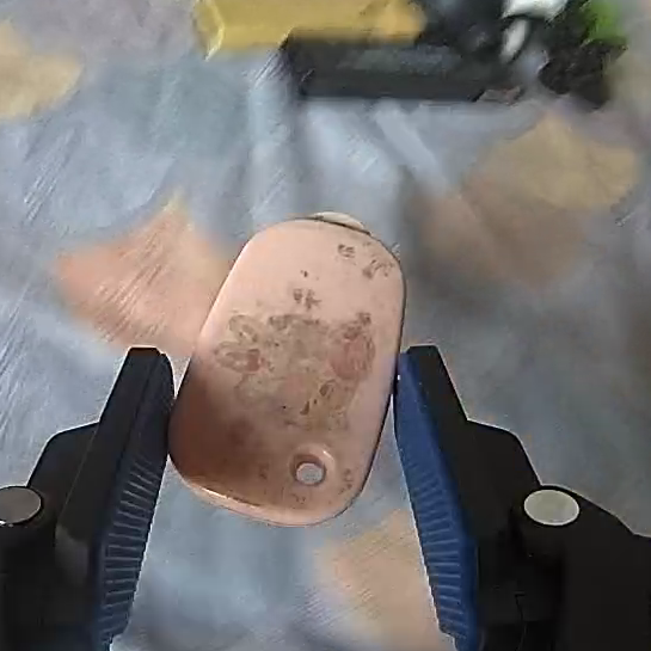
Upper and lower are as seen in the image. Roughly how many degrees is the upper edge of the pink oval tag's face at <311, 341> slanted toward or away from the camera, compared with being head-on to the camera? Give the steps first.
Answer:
Normal (right, down, forward): (0.05, -0.58, -0.81)
Result: 34 degrees away
